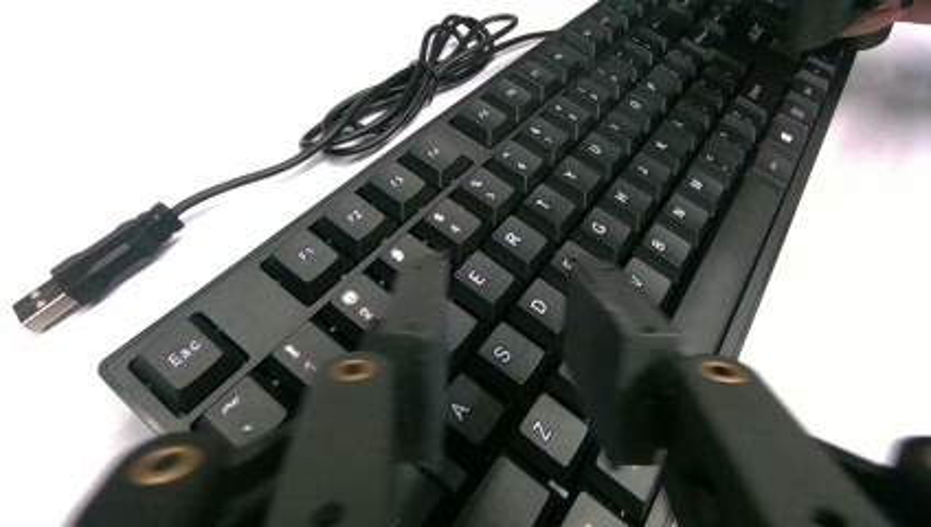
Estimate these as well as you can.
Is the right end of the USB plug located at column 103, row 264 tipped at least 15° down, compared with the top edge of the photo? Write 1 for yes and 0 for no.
0

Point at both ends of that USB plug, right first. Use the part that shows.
column 171, row 213 and column 23, row 324

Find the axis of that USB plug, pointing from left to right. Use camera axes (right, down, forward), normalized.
[0.57, -0.69, 0.45]

